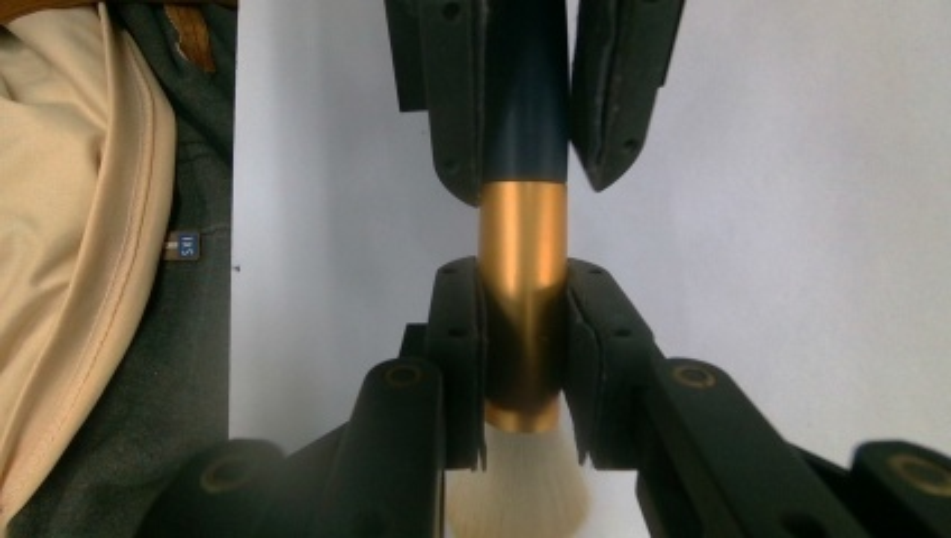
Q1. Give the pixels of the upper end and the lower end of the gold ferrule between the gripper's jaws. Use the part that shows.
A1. <525, 182> and <523, 430>

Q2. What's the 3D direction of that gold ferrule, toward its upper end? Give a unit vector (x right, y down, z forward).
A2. [0.01, -1.00, -0.01]

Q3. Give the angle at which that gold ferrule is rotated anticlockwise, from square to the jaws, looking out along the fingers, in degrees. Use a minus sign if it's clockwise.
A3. 0

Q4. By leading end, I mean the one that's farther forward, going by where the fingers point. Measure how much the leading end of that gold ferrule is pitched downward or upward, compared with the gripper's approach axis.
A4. 72 degrees upward

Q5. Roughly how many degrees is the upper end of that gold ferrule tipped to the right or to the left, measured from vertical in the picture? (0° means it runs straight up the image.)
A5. 1 degree to the right

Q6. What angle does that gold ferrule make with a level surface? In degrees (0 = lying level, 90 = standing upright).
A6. 3 degrees

